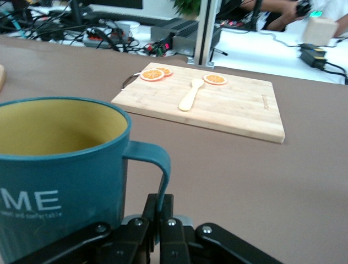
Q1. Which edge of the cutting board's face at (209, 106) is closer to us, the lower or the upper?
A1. the lower edge

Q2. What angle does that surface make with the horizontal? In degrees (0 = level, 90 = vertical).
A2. 1 deg

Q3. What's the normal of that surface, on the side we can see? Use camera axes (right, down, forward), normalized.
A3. [0.07, -0.78, -0.62]

